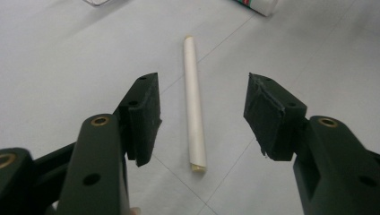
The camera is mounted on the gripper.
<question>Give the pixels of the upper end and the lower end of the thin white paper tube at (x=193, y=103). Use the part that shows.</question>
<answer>(x=189, y=36) and (x=198, y=171)</answer>
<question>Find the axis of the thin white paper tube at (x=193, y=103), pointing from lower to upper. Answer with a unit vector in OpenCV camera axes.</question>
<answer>(-0.05, -0.86, 0.50)</answer>
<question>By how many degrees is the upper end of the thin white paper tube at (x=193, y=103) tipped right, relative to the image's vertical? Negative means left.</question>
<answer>-4</answer>
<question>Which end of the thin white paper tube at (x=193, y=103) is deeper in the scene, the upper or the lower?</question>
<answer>Upper.</answer>
